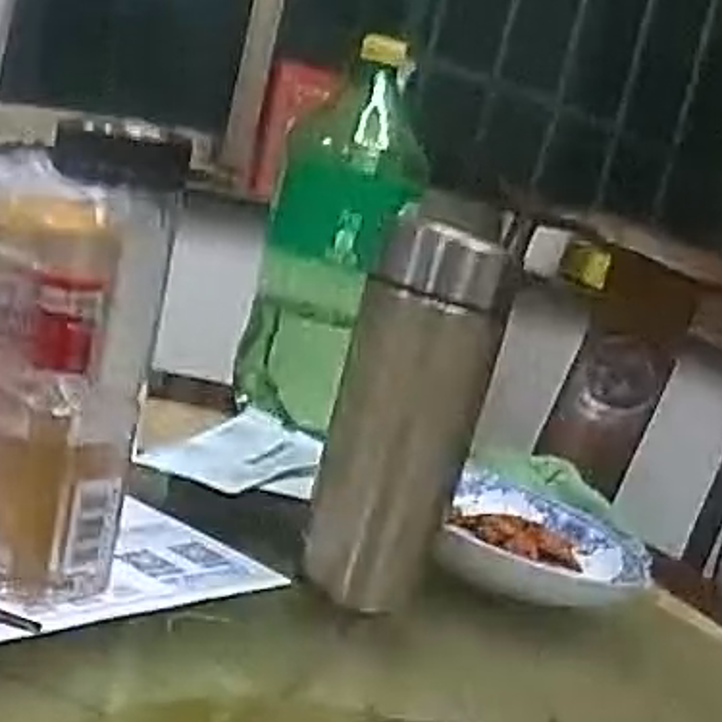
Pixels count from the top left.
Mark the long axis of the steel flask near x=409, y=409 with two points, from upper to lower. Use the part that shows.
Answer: x=466, y=208 and x=347, y=613
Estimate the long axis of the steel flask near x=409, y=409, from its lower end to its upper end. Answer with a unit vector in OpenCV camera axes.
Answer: x=0.27, y=-0.95, z=-0.16
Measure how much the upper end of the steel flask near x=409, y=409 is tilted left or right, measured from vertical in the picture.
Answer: right by 16 degrees
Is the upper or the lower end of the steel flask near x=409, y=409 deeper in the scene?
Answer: lower
